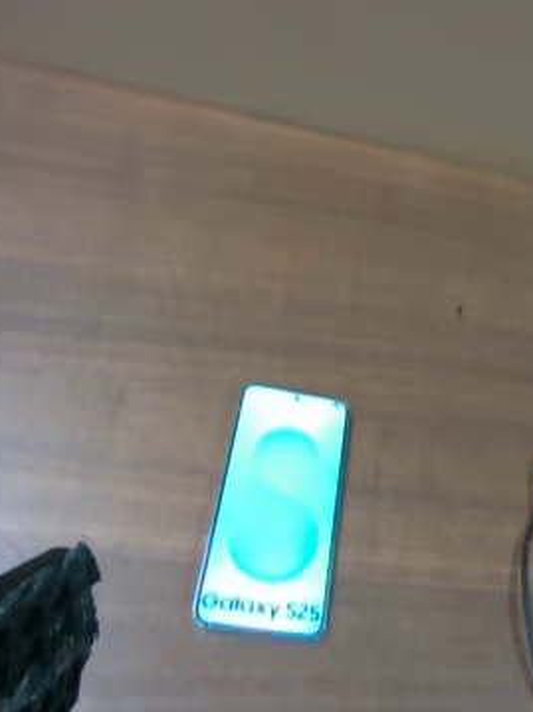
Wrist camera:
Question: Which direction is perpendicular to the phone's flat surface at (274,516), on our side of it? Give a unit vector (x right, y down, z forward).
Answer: x=0.09, y=-0.52, z=-0.85

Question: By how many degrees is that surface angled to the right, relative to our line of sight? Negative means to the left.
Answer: 6

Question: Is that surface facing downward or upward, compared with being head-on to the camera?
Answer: up

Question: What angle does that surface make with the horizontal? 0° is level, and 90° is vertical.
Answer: 1 degree

